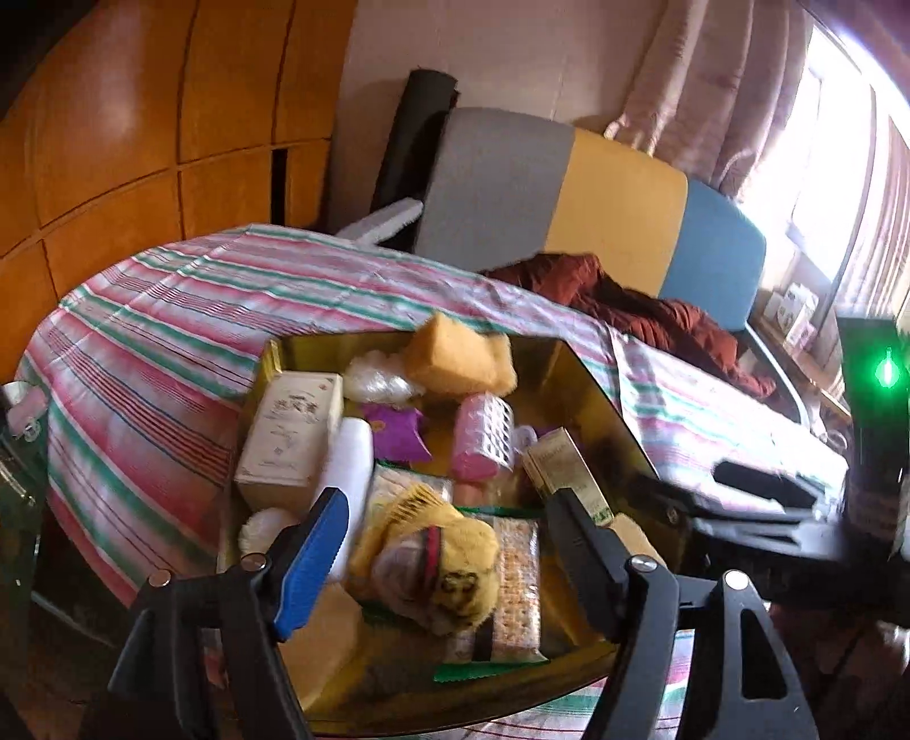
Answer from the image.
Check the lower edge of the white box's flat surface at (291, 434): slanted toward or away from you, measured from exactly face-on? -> Toward
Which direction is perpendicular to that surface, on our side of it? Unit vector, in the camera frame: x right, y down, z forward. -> x=0.16, y=-0.77, z=-0.61
